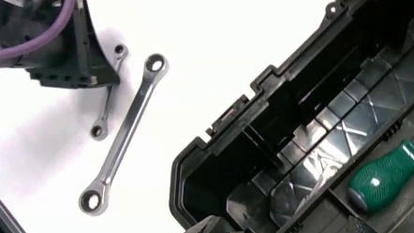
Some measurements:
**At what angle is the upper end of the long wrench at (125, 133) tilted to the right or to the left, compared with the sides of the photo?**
25 degrees right

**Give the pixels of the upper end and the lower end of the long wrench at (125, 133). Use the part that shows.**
(162, 55) and (87, 214)

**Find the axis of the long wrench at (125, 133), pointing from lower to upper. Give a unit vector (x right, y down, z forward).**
[0.41, -0.89, 0.19]

